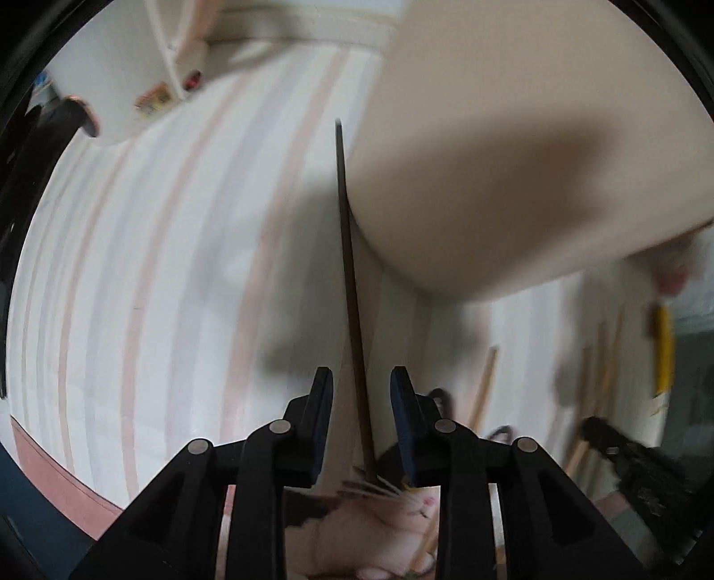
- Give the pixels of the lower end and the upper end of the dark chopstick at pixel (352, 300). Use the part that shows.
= (370, 480) and (336, 119)
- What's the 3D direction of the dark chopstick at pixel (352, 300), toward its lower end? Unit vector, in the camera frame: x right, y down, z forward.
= x=0.09, y=0.98, z=-0.18
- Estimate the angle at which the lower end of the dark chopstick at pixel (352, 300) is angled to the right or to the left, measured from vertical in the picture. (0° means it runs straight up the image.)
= right by 5°
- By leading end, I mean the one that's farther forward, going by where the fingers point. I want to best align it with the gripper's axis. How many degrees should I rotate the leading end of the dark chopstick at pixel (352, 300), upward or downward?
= turn it down by 67°
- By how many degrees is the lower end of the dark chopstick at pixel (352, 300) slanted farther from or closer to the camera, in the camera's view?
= closer by 13°
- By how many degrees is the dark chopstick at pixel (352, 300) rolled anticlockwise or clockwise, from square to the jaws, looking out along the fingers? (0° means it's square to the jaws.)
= anticlockwise by 6°
